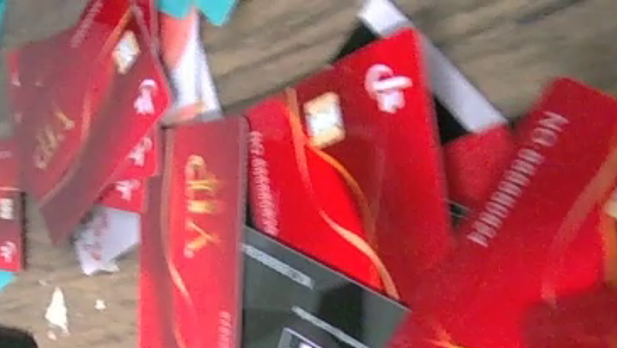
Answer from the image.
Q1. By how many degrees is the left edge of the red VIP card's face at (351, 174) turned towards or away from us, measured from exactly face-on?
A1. 33° away

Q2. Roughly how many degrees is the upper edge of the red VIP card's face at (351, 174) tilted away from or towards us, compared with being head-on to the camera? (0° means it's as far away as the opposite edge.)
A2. 5° away

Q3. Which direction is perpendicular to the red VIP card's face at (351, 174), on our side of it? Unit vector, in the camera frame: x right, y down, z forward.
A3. (-0.60, -0.07, -0.80)

